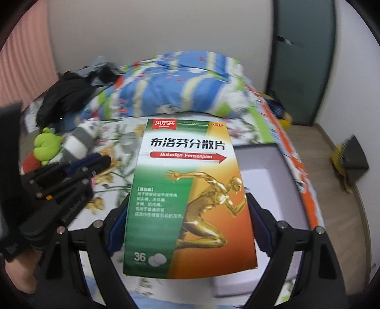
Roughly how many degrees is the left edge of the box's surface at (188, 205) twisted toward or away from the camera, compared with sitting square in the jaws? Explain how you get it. Normal (right, down, forward): (0.08, -0.62, -0.78)
Line between the fingertips: (1.00, 0.00, 0.00)
Result: Toward by 5 degrees
